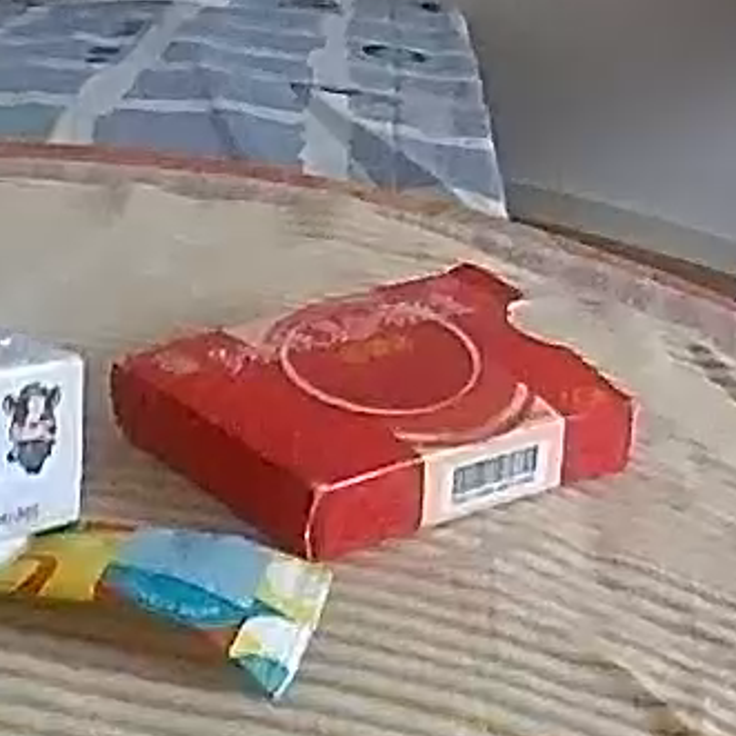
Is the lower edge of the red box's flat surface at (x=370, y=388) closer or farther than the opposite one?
Closer.

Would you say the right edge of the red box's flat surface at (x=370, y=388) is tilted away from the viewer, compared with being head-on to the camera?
Yes.

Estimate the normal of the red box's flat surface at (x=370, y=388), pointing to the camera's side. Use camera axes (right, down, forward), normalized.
[0.16, -0.87, -0.47]

